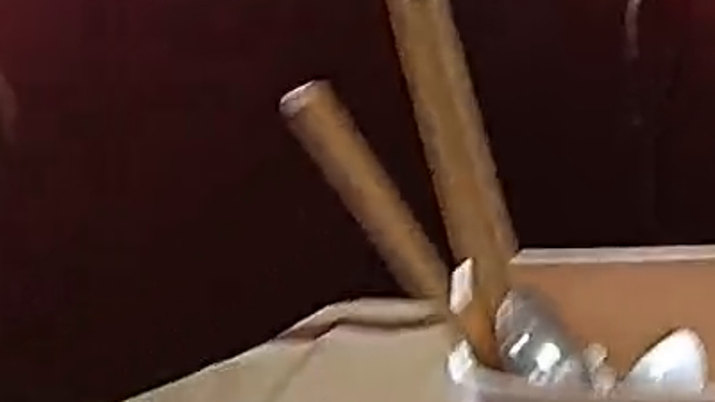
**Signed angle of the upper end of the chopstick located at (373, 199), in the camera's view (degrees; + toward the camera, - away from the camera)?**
29

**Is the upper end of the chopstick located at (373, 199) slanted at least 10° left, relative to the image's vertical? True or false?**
True.

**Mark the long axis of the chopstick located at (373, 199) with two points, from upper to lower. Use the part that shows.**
(300, 86) and (448, 309)

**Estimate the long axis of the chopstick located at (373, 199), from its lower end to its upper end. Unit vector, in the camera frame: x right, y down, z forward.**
x=-0.49, y=-0.73, z=-0.47

